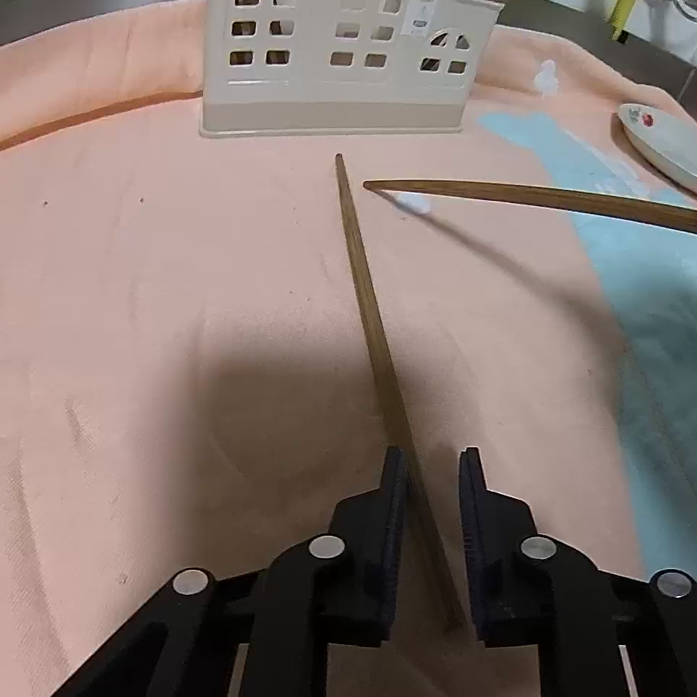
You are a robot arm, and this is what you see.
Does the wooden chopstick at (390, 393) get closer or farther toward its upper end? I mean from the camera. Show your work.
Ends: upper (335, 154); lower (456, 628)
Axis, lower to upper (right, down, forward): x=-0.16, y=-0.80, z=0.58
Result: Farther

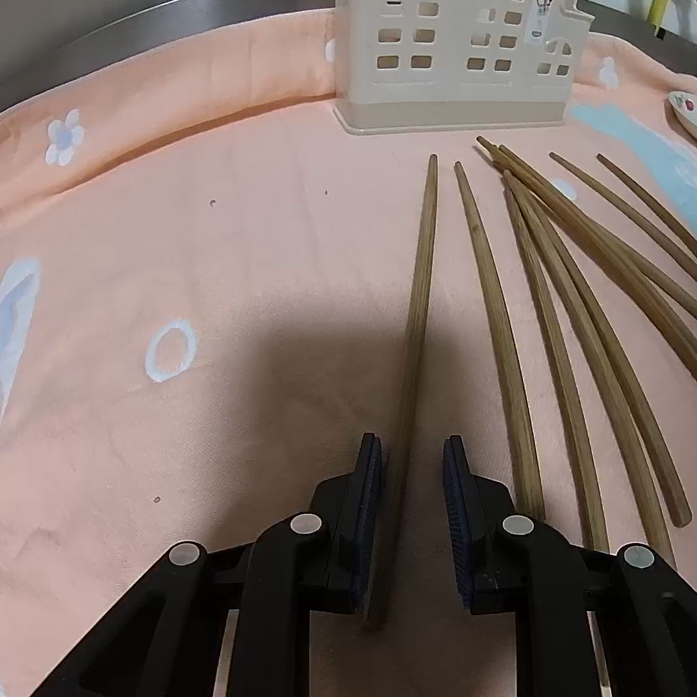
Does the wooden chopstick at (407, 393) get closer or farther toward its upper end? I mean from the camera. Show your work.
Ends: upper (437, 154); lower (376, 630)
Axis, lower to upper (right, down, forward): x=0.19, y=-0.82, z=0.53
Result: Farther

